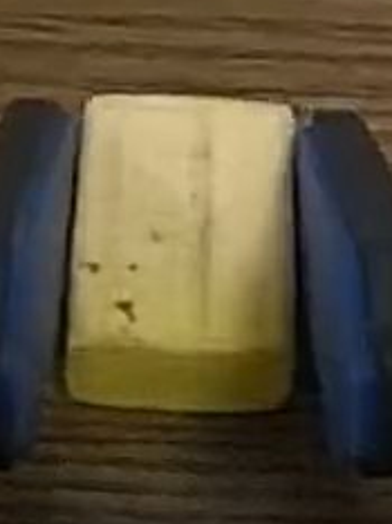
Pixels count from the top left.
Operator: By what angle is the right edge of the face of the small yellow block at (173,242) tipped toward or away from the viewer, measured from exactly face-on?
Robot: away by 2 degrees
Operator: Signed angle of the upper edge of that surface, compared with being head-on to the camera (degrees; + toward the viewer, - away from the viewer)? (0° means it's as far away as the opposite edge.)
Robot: -24
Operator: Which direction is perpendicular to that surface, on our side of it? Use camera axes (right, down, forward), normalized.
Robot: (0.04, -0.40, -0.91)
